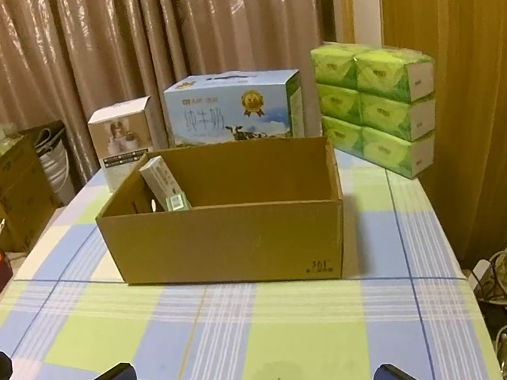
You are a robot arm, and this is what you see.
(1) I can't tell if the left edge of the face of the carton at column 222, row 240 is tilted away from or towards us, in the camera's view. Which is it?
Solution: away from us
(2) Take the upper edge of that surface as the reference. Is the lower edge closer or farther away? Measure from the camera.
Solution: farther away
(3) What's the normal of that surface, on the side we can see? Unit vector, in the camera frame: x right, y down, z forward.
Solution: (-0.10, 0.52, -0.85)
